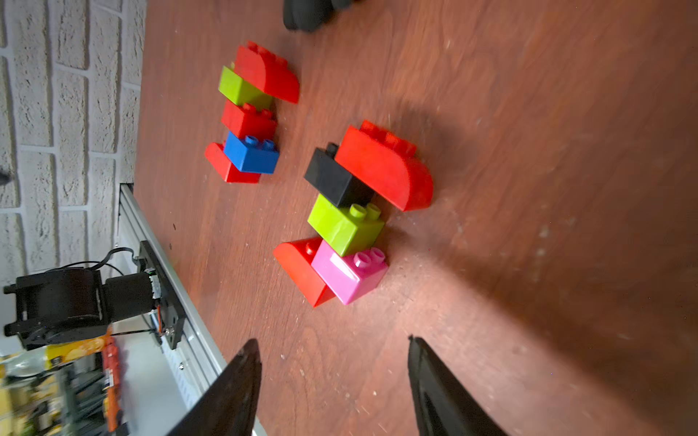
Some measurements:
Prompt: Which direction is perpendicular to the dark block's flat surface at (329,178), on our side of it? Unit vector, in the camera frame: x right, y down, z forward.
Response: (-0.64, -0.01, -0.77)

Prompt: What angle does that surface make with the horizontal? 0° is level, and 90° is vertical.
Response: 5°

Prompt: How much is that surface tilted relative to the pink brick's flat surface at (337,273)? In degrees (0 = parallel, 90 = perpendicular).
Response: 6°

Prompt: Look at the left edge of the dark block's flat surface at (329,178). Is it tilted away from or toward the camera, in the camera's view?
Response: Away

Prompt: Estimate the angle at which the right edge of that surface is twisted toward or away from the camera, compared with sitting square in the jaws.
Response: Toward by 42°

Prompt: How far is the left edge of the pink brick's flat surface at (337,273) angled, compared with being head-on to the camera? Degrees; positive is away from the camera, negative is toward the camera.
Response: 37

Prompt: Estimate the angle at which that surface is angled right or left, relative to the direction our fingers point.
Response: Left by 39°

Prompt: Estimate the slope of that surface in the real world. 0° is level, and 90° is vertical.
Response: 3°

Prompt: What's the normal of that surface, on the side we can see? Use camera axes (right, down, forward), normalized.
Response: (-0.55, 0.03, -0.83)

